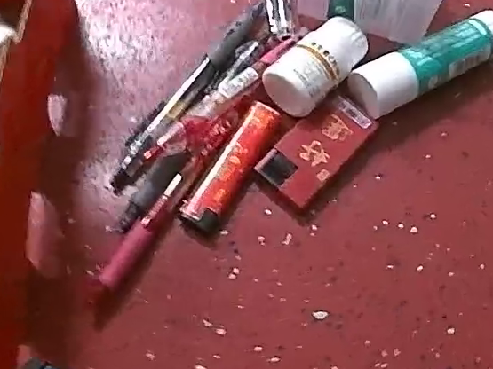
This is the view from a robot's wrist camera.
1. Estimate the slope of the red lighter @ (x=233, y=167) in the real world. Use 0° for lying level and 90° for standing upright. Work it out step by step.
Ends: upper (x=273, y=107); lower (x=193, y=228)
Axis, lower to upper (right, down, forward): x=0.51, y=-0.80, z=0.33
Up: x=0.06, y=-0.31, z=-0.95
Result: 2°
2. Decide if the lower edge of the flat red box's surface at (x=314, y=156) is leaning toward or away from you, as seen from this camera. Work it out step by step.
Normal (right, down, forward): x=0.03, y=-0.32, z=-0.95
Result: Toward me
